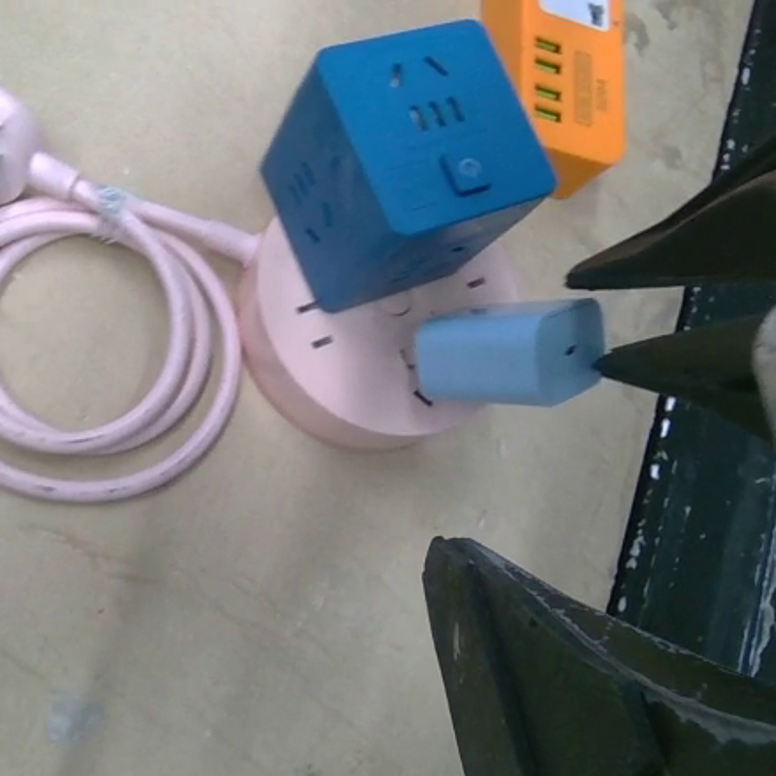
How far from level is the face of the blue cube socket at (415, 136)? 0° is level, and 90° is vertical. 1 degree.
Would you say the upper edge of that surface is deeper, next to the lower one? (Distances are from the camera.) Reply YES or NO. YES
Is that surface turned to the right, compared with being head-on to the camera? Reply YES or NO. YES
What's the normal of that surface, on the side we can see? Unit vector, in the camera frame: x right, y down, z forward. x=0.40, y=-0.23, z=-0.89
